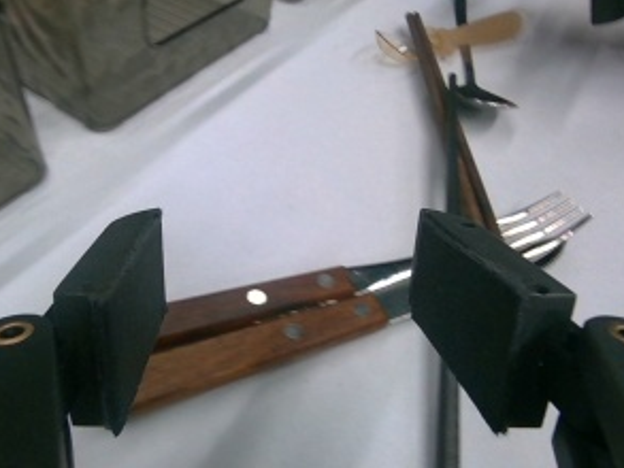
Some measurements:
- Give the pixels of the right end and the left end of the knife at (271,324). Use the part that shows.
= (417,277) and (124,371)
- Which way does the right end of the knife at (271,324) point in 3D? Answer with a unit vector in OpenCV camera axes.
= [0.86, -0.23, 0.45]
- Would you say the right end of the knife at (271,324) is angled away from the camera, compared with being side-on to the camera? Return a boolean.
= True
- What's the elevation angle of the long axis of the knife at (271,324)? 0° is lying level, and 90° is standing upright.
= 2 deg.
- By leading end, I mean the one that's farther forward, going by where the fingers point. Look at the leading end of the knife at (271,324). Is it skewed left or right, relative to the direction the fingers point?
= Right.
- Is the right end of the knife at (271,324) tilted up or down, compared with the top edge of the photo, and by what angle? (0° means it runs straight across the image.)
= 18 deg up.
